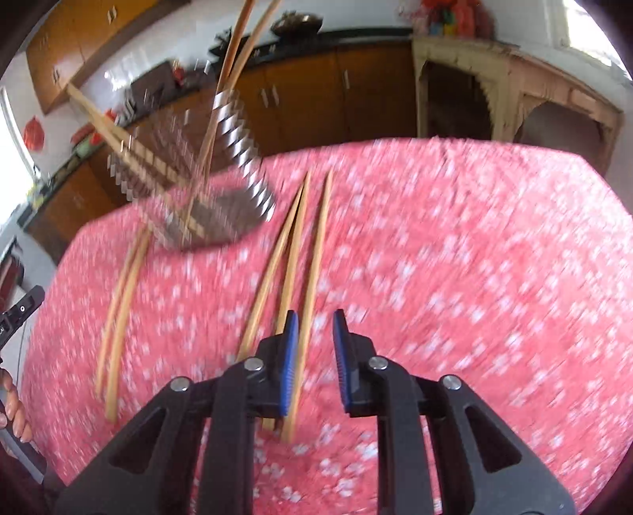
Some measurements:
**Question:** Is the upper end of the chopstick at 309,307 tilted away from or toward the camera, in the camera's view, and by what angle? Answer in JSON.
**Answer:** {"direction": "away", "degrees": 35}

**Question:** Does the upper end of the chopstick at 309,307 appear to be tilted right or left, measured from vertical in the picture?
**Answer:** right

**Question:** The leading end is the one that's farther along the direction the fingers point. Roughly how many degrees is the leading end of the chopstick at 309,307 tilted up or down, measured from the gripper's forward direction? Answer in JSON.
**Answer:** {"direction": "up", "degrees": 38}

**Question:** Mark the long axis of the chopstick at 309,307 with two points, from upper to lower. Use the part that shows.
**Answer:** 330,171 and 288,442

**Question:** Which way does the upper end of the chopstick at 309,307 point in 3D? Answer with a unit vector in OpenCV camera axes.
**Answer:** [0.12, -0.79, 0.60]

